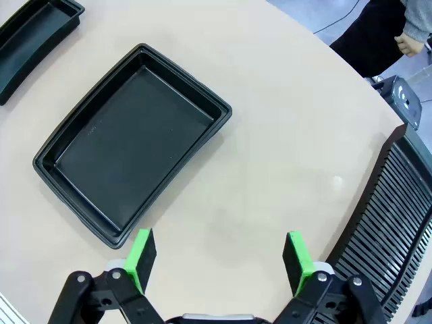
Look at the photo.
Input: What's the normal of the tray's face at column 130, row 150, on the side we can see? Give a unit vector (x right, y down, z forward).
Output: (0.15, -0.18, -0.97)
